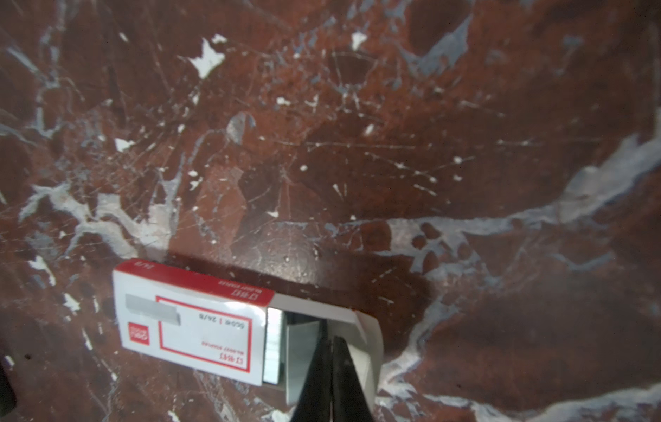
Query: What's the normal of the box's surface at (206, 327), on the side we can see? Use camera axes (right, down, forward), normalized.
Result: (-0.15, 0.26, -0.95)
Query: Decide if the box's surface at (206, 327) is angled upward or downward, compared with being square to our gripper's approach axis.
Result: up
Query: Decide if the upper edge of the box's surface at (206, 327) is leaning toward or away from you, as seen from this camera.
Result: toward
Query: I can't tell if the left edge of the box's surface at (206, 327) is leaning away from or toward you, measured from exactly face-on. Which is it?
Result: away
